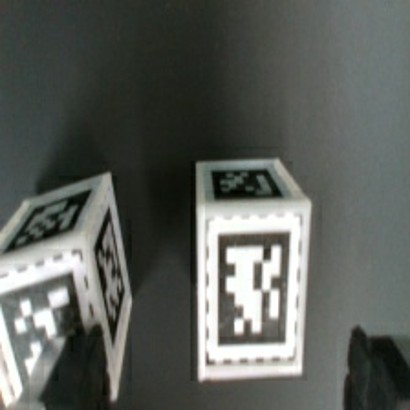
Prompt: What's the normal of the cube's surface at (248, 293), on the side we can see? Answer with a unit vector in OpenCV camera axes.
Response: x=0.04, y=0.30, z=-0.95

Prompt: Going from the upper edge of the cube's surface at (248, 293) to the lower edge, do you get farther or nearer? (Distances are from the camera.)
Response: farther

